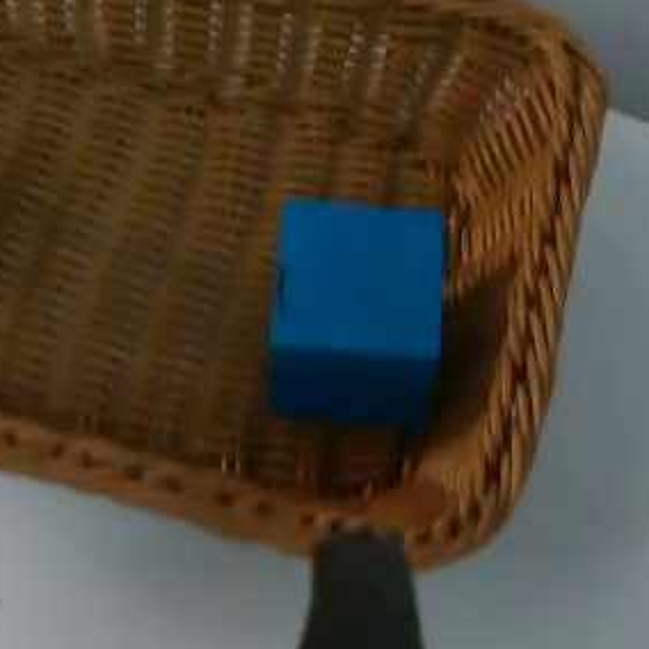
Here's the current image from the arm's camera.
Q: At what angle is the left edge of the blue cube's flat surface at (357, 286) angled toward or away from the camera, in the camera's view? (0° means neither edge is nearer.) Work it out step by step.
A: Normal (right, down, forward): [0.05, -0.44, -0.90]
Result: toward by 5 deg
